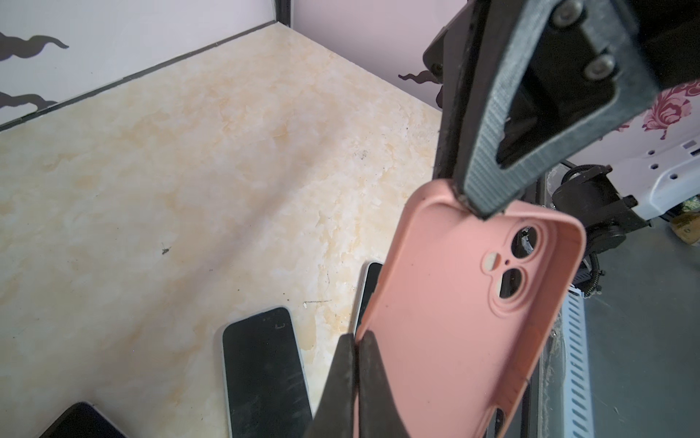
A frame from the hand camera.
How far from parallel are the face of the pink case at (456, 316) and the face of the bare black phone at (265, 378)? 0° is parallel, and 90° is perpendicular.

46 degrees

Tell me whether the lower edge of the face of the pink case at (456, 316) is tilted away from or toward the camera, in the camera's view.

away from the camera

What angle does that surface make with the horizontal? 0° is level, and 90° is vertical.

47 degrees

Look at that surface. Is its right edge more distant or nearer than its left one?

more distant

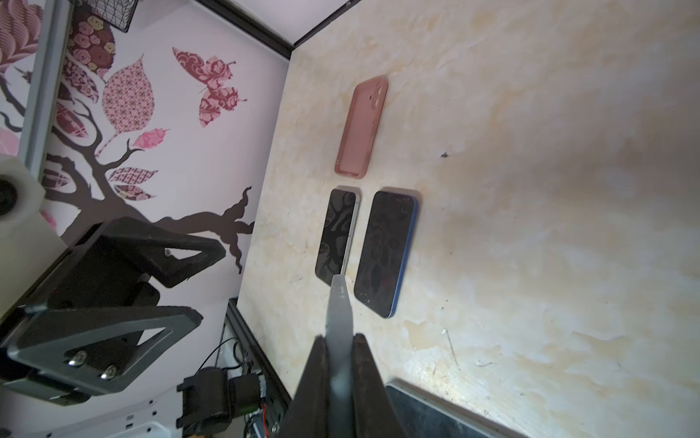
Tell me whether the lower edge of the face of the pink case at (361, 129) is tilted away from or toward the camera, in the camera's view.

toward the camera

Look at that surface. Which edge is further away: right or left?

the left edge

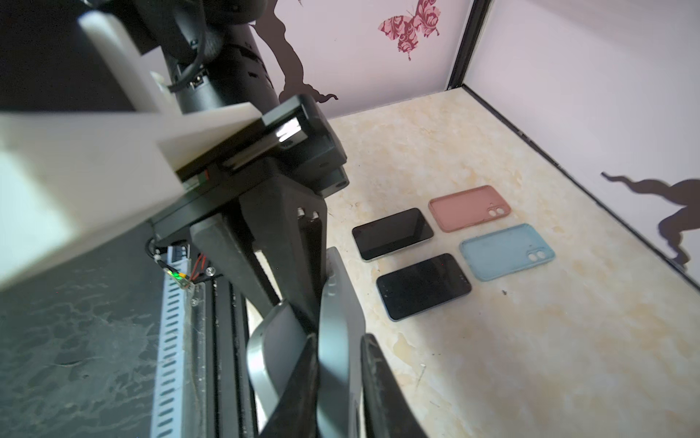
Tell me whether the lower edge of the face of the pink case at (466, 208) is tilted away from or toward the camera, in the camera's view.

toward the camera

